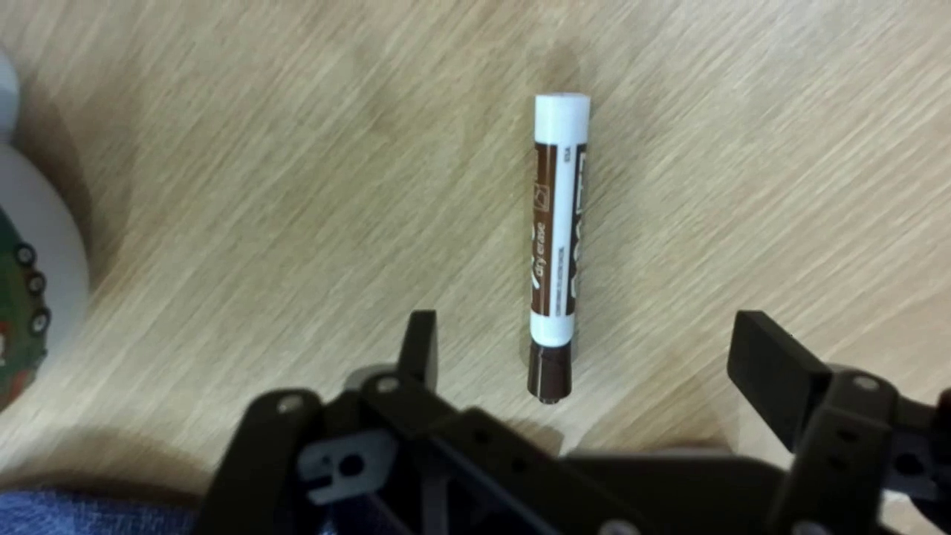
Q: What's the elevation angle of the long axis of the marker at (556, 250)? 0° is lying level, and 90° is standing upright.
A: 2°.
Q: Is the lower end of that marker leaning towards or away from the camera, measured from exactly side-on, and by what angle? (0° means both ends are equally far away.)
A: Away by 24°.
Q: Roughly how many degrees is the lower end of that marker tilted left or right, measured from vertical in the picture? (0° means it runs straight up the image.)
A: Left by 3°.
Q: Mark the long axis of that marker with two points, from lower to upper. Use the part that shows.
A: (547, 403) and (565, 93)
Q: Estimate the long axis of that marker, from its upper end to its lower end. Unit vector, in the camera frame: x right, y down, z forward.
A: [0.00, 0.92, 0.40]
